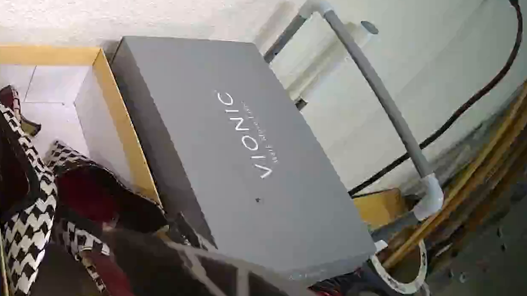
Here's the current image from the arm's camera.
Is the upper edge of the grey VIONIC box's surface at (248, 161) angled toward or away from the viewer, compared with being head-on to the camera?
Away from the viewer.
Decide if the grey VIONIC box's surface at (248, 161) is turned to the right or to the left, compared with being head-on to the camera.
To the right.
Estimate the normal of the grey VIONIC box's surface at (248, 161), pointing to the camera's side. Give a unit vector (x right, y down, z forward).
[0.54, -0.59, -0.61]
